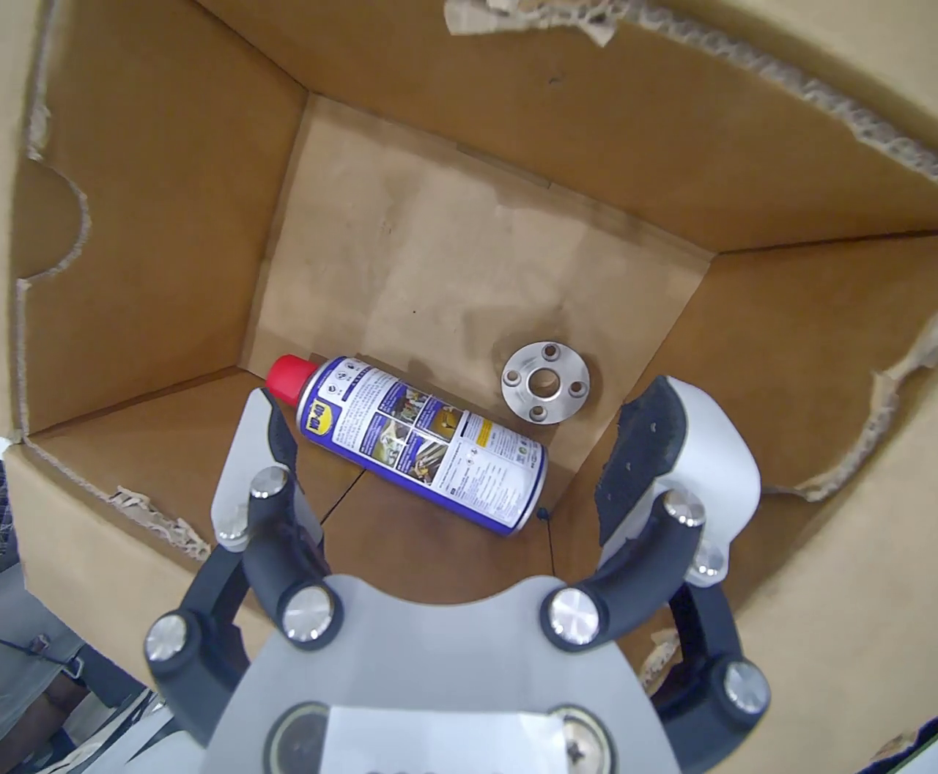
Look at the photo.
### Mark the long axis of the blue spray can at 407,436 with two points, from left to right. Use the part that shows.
273,365 and 537,502

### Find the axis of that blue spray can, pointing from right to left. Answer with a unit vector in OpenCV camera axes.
[-0.89, -0.45, 0.02]

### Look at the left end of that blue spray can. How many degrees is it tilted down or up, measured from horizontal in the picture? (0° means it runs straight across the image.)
Up by 27 deg.

